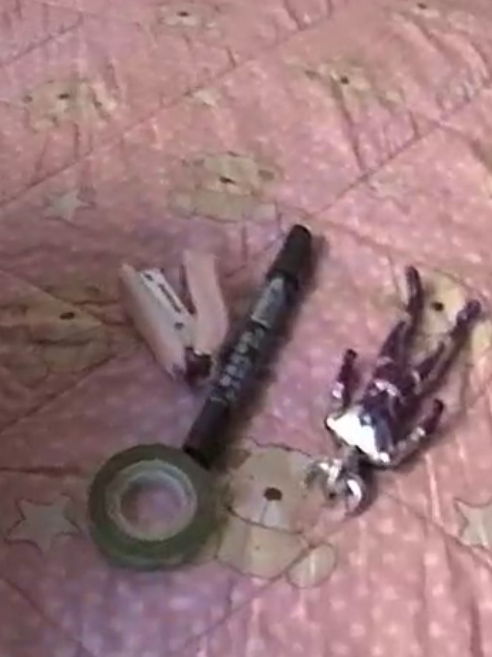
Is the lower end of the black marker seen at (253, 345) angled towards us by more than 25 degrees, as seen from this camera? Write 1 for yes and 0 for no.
1
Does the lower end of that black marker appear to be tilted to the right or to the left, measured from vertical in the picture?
To the left.
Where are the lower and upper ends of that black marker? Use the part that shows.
(191, 460) and (306, 228)
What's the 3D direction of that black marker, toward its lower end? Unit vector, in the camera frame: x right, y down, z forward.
[-0.38, 0.66, -0.65]
